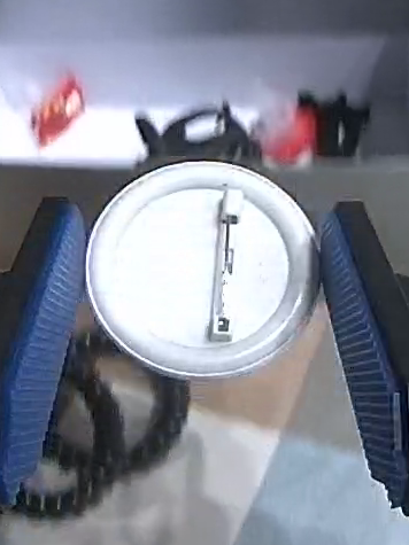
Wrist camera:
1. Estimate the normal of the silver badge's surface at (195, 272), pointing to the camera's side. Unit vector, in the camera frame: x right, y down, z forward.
(0.04, -0.32, -0.94)
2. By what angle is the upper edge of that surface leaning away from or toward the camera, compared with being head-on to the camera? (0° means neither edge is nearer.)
19° away.
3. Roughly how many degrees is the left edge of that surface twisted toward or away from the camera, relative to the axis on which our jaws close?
2° toward.
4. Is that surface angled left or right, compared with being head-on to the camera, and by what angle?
2° right.
